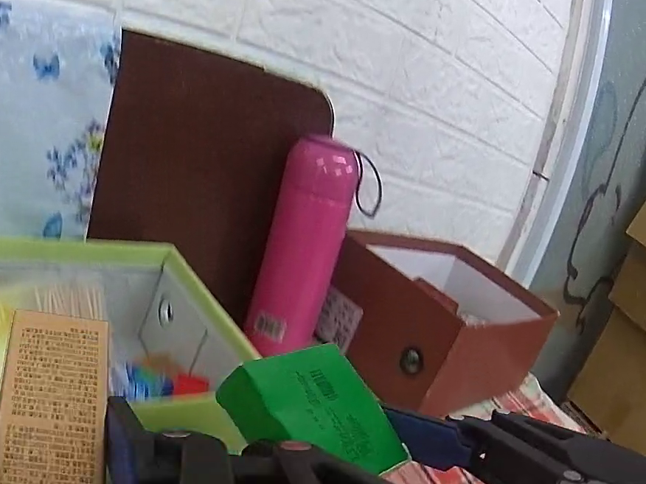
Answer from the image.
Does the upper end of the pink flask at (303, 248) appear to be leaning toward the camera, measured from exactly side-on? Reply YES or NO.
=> YES
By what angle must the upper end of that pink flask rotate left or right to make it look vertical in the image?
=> Turn it 15 deg left
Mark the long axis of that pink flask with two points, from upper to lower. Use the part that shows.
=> (329, 137) and (270, 357)
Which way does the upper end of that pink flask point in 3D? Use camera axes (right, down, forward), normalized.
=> x=0.27, y=-0.93, z=-0.24
